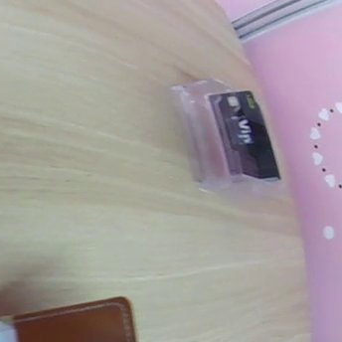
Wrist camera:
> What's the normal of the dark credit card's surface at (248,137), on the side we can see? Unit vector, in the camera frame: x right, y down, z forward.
x=-0.05, y=-0.32, z=-0.95
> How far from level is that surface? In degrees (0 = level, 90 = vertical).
56 degrees
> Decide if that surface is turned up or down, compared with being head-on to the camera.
up
